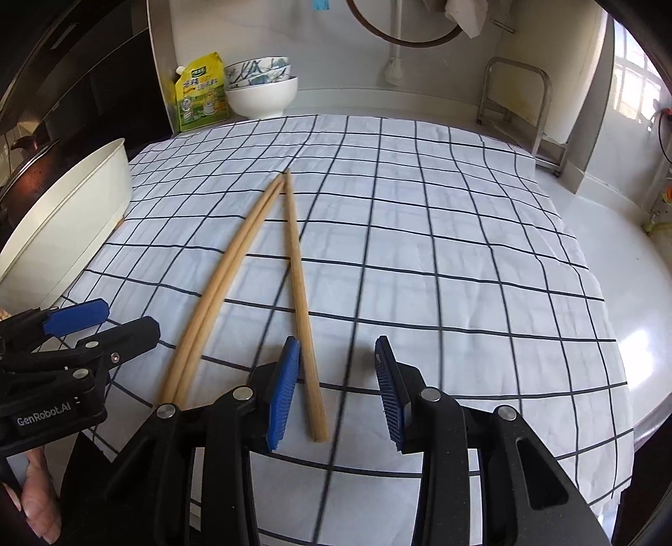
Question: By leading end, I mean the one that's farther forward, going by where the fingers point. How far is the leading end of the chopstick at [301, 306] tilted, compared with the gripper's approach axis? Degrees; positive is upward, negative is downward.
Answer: 37

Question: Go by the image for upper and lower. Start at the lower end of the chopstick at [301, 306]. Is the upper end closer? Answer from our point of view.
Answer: no

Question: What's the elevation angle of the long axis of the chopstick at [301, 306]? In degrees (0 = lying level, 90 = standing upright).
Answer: 0 degrees

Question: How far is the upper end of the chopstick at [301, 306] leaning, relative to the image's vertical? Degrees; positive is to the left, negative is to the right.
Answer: 7

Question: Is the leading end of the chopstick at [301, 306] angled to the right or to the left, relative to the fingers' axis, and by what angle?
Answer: left by 13 degrees

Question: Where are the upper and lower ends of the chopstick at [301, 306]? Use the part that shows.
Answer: [287, 171] and [322, 441]

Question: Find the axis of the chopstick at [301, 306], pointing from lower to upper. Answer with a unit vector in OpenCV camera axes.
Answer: [-0.18, -0.74, 0.65]

